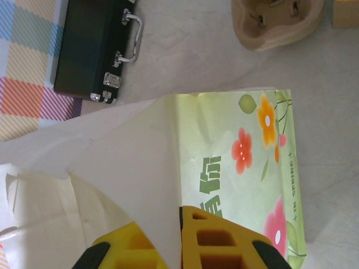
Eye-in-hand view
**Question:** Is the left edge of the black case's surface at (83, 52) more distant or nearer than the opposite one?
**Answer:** more distant

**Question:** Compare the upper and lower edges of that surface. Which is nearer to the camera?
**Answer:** lower

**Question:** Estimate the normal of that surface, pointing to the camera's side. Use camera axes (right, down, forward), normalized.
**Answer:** [-0.56, -0.08, -0.82]

